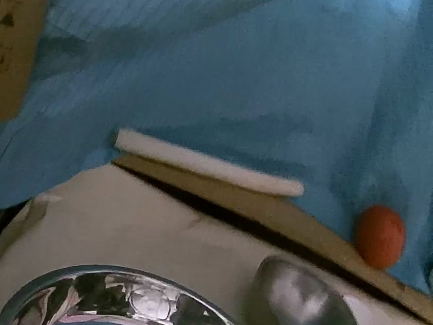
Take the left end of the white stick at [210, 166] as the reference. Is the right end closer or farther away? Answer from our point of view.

farther away

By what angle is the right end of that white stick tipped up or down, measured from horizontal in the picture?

17° down

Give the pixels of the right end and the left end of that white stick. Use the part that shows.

[302, 197] and [115, 141]

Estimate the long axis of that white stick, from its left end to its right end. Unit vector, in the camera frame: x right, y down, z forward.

(0.89, 0.24, 0.39)

